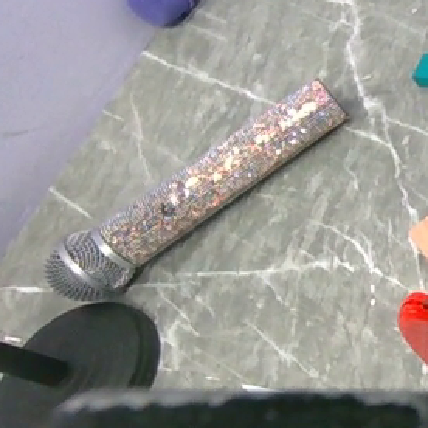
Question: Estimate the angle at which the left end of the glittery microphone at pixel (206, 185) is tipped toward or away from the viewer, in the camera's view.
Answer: away by 9 deg

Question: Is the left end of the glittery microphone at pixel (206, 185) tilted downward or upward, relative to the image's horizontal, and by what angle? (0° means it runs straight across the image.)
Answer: down by 36 deg

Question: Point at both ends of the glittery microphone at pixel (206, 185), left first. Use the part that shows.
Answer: (58, 292) and (331, 96)

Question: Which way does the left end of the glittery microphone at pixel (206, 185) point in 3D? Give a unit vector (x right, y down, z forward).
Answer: (-0.75, 0.64, 0.16)

